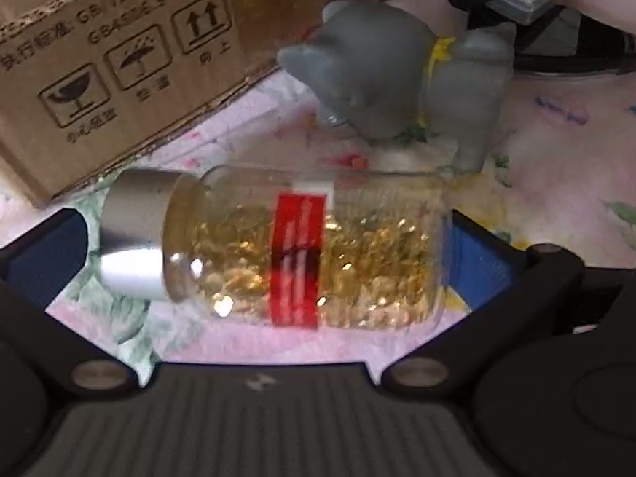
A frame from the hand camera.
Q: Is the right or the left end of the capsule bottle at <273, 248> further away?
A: left
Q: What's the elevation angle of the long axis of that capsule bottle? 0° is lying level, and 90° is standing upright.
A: 2 deg
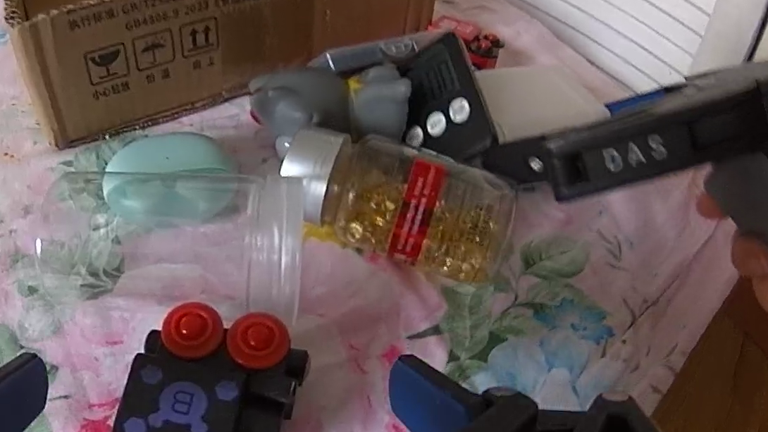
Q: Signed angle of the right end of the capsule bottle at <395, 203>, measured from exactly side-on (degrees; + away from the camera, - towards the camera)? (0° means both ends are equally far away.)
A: -4
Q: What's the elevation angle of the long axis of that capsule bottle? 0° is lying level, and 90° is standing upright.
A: 2 deg
